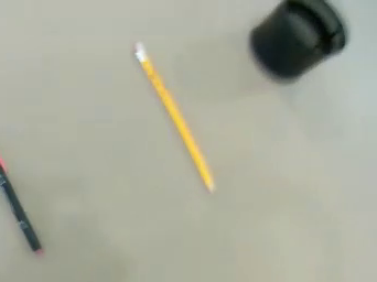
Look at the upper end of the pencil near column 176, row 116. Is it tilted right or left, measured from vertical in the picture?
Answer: Left
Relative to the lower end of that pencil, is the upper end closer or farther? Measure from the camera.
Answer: Farther
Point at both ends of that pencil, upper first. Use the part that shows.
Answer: column 134, row 45 and column 213, row 190
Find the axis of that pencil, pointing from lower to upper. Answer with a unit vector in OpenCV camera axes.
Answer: (-0.45, -0.89, 0.07)
